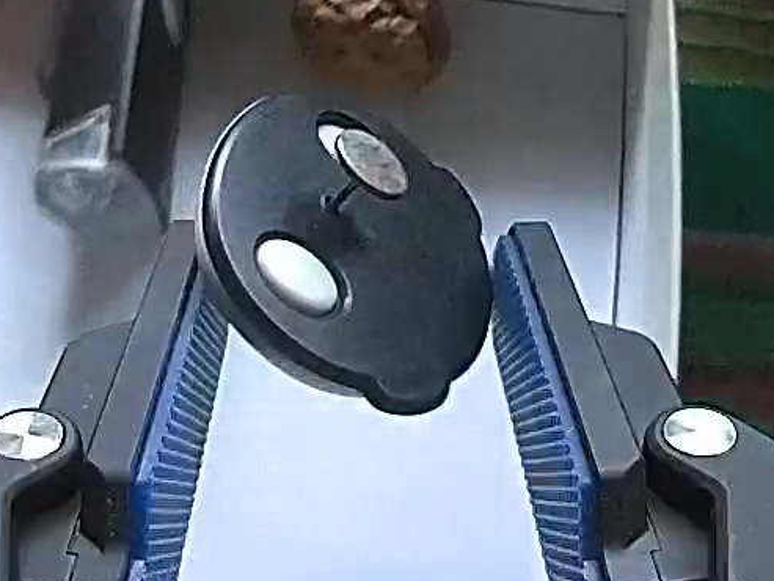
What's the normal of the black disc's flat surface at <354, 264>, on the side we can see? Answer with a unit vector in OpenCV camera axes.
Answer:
[0.45, -0.43, -0.79]
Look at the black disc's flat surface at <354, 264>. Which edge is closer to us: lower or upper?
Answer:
The lower edge.
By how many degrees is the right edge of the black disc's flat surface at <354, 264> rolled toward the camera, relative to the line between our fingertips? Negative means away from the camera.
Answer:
-25
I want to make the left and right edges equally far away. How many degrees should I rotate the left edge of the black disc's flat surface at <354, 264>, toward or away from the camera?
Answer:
Turn it away from the camera by 28°.
